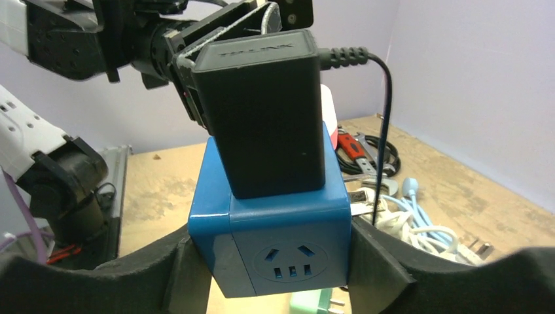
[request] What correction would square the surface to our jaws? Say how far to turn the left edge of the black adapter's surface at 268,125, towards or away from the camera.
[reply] turn it 3° away from the camera
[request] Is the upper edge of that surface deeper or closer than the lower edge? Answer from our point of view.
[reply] closer
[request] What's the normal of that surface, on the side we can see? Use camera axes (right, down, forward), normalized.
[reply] [0.04, 0.57, -0.82]
